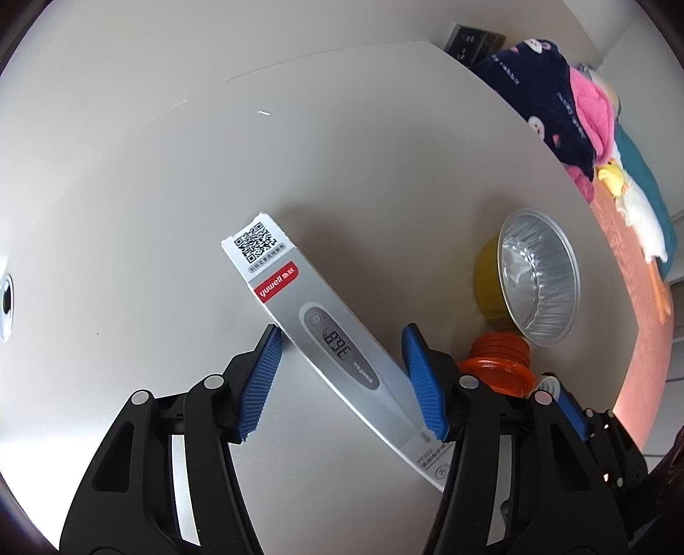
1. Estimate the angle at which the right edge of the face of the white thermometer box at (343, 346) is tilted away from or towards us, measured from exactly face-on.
6° away
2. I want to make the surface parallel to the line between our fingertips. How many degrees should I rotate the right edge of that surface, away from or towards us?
Turn it 5° towards us
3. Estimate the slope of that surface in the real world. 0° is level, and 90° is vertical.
3°
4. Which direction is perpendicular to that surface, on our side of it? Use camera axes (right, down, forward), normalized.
[0.10, -0.22, -0.97]
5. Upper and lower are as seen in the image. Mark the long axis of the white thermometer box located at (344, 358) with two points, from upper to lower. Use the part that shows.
(246, 224) and (453, 480)
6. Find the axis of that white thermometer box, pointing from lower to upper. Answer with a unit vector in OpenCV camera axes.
[-0.61, -0.78, 0.12]
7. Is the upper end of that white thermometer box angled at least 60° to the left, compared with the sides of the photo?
No
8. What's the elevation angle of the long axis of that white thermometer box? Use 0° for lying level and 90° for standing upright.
1°
